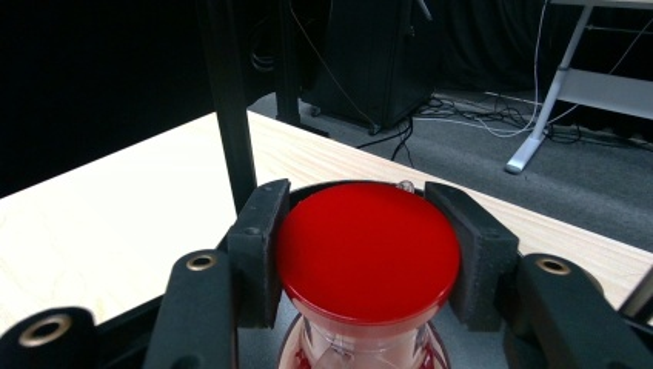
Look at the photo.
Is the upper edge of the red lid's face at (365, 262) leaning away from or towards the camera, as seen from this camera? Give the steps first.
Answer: Normal (right, down, forward): x=0.00, y=-0.77, z=-0.64
Result: away from the camera
